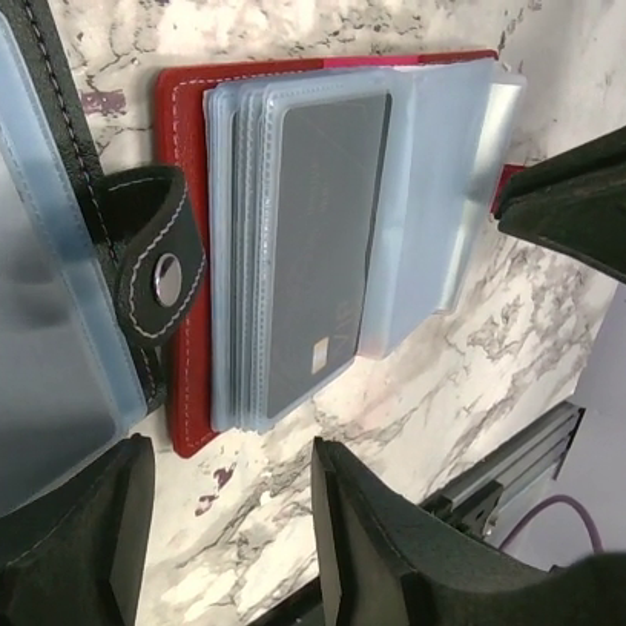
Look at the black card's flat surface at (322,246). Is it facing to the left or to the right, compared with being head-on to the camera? To the right
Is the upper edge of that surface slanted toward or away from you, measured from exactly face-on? Toward me
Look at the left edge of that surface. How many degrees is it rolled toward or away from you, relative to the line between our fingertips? 52° toward me
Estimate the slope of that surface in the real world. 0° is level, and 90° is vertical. 5°
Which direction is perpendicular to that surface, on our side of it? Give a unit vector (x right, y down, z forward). [0.83, 0.30, -0.47]
